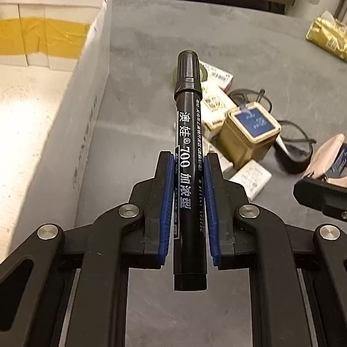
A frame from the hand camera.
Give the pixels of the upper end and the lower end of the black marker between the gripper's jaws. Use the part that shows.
(187,50) and (190,291)
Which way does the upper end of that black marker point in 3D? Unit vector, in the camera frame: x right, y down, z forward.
x=0.02, y=-0.94, z=0.35
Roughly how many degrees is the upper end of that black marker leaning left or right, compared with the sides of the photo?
1 degree left.
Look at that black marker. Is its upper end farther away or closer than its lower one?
Farther away.
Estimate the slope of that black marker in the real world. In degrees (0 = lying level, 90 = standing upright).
12 degrees.
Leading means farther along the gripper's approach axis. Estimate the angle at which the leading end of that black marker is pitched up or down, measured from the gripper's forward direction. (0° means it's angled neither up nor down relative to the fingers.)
36 degrees up.
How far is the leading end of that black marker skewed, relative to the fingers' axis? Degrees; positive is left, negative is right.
0
